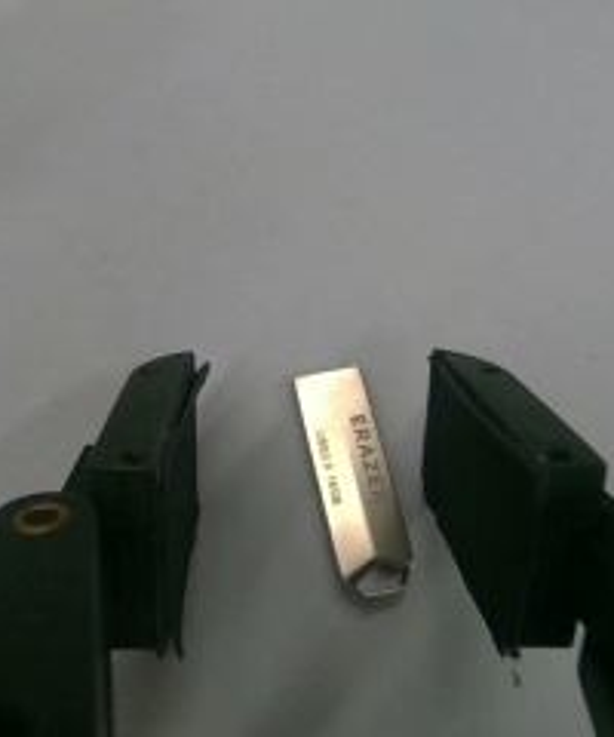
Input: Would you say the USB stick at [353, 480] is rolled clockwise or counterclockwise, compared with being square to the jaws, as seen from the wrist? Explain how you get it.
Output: Ends: upper [326, 370]; lower [381, 597]
Axis, lower to upper (right, down, forward): x=-0.21, y=-0.90, z=0.38
Fingers: x=-0.09, y=-0.30, z=0.95
Result: counterclockwise
